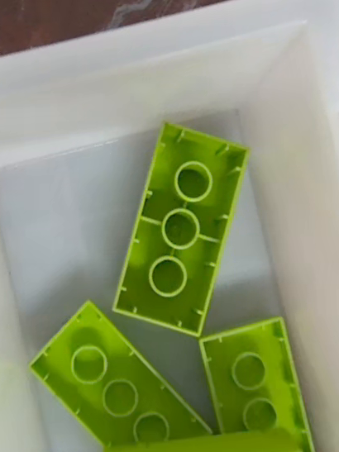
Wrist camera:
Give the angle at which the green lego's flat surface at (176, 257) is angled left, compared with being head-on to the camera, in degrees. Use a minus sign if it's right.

-6

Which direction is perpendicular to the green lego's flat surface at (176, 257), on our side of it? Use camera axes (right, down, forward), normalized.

(0.08, -0.09, -0.99)

